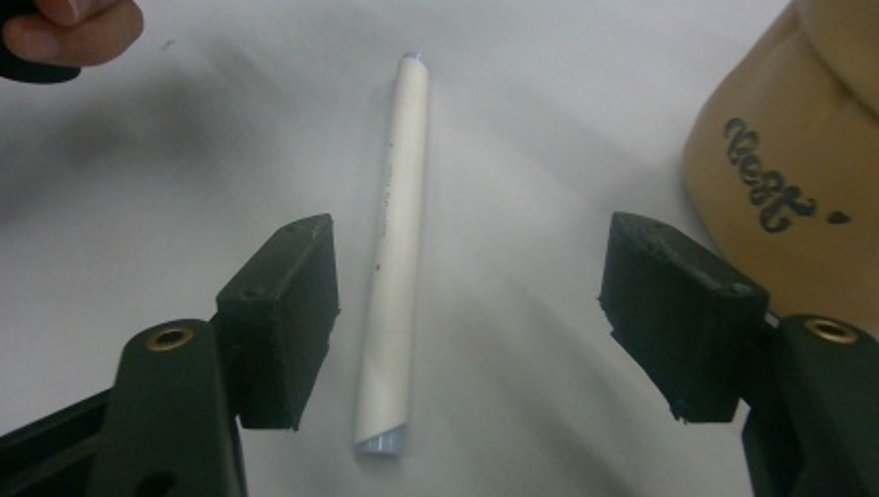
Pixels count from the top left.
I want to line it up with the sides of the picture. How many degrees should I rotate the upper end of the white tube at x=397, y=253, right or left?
turn it 5° left
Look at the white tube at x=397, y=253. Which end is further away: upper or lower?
the upper end
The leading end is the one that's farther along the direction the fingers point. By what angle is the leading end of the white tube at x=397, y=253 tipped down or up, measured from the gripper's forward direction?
40° up
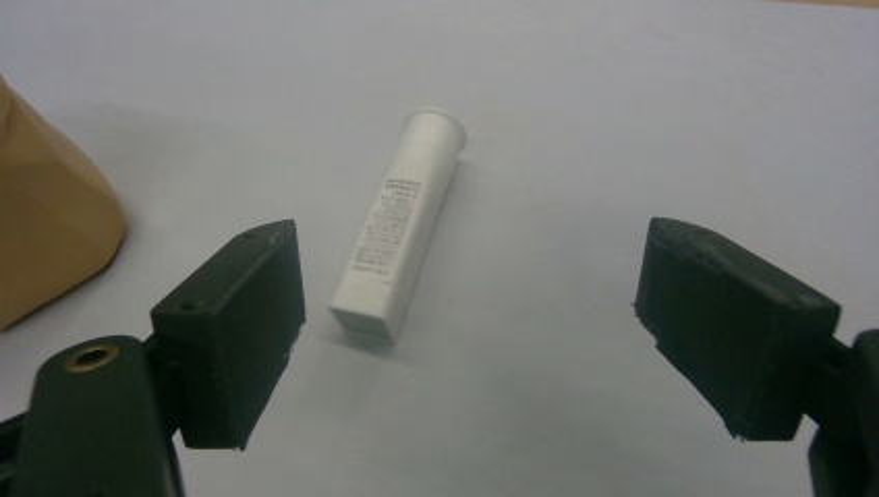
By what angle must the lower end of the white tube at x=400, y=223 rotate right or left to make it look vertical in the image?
turn it 20° right
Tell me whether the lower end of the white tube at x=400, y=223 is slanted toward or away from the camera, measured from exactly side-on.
toward the camera
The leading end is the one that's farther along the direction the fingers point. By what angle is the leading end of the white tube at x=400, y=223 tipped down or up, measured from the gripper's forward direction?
42° up
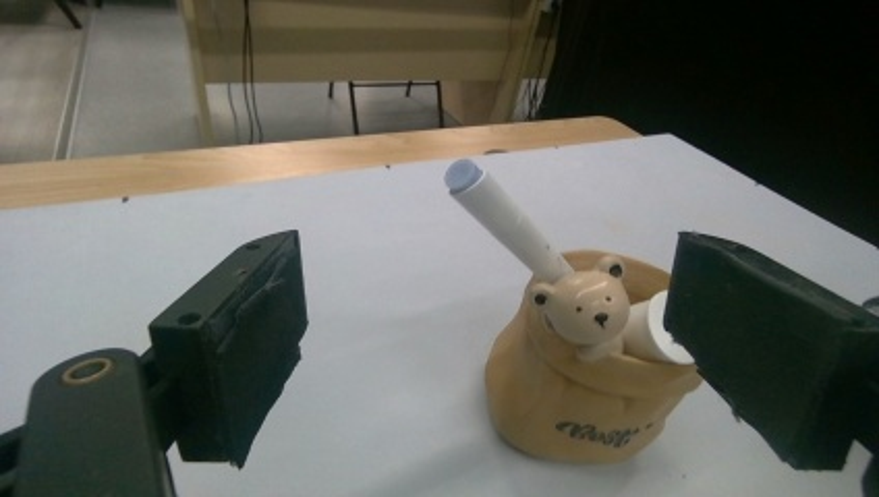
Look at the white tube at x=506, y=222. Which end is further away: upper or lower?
the lower end
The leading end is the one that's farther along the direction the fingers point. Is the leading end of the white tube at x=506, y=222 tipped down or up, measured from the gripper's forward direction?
down
